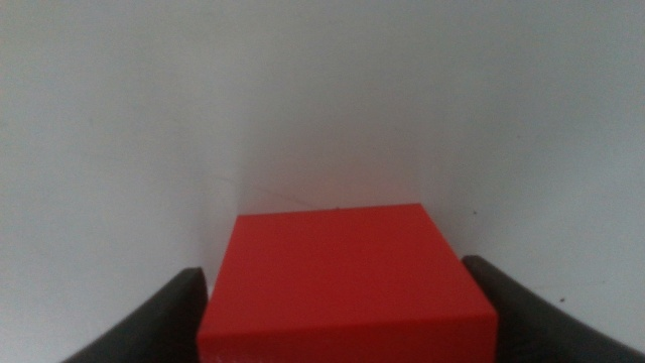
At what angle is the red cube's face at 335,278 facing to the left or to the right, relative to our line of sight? Right by 1 deg
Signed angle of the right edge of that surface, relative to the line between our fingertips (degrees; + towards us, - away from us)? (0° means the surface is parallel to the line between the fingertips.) -2
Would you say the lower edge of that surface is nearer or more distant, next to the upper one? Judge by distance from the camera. Nearer
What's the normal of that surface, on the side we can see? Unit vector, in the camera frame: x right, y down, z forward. x=0.00, y=-0.94, z=-0.35
